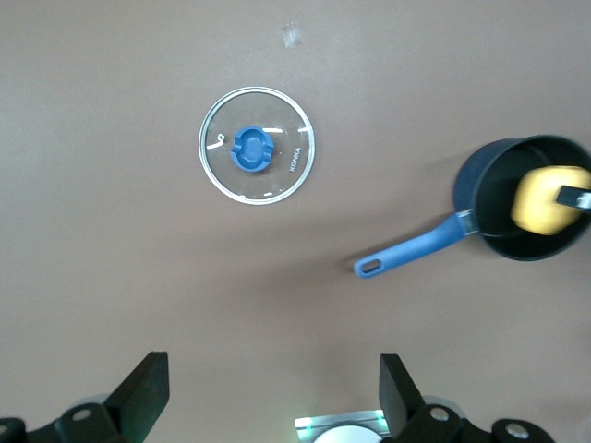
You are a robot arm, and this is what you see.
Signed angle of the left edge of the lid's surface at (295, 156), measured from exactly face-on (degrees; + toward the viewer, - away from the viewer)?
-1
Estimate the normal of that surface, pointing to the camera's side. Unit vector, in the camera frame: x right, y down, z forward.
(-0.01, 0.23, -0.97)
